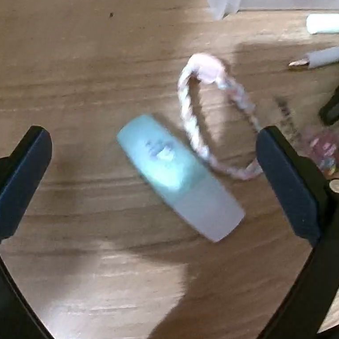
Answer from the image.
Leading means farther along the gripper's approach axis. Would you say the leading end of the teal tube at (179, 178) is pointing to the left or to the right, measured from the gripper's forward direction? To the left
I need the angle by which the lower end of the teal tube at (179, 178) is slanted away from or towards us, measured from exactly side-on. Towards us by 3 degrees
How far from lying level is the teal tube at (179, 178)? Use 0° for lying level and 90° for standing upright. 1 degree
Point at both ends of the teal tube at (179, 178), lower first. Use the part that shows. (231, 232) and (129, 121)
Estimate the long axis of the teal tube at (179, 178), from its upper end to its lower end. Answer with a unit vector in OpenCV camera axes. (0.65, 0.75, -0.10)
